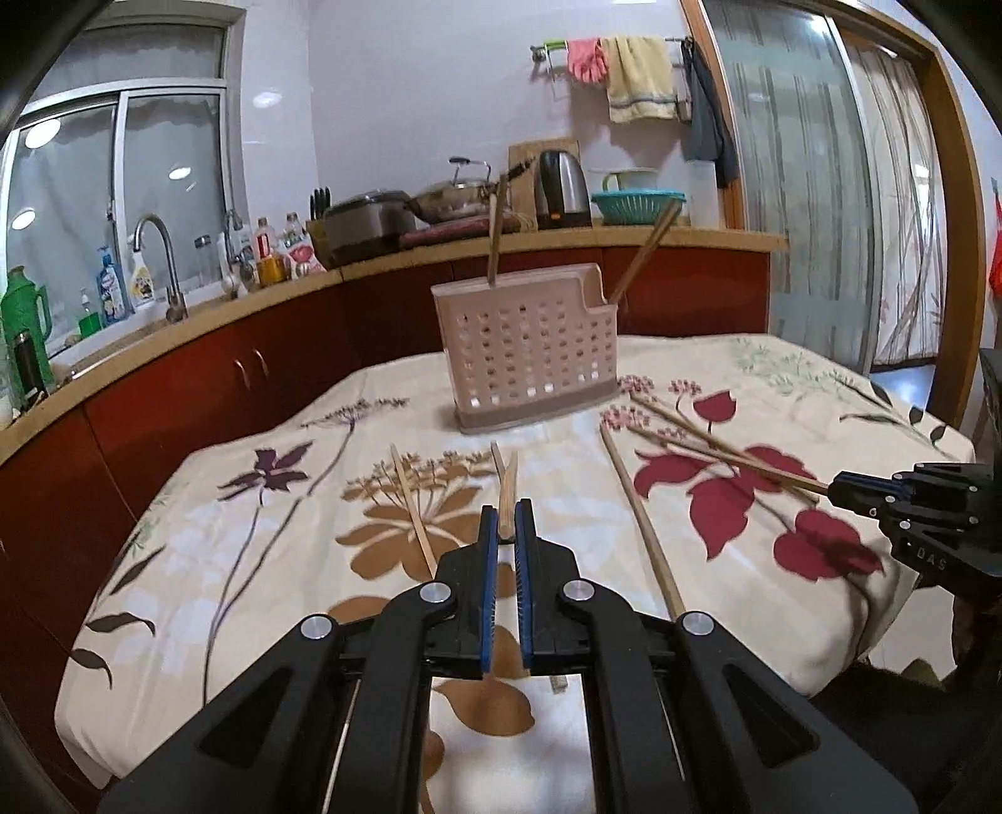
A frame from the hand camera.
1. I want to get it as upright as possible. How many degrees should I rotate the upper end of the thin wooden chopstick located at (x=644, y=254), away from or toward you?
Turn it away from me by 1 degree.
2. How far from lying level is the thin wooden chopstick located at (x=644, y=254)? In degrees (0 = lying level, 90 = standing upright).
54 degrees.
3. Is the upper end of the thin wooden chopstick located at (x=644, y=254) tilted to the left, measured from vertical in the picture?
No.
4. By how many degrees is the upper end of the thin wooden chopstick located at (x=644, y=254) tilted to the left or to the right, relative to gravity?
Right by 36 degrees.
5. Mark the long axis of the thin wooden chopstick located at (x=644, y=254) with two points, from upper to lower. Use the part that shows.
(x=676, y=205) and (x=610, y=303)
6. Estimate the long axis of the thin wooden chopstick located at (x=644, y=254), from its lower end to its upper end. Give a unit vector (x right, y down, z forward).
(0.43, -0.70, -0.57)
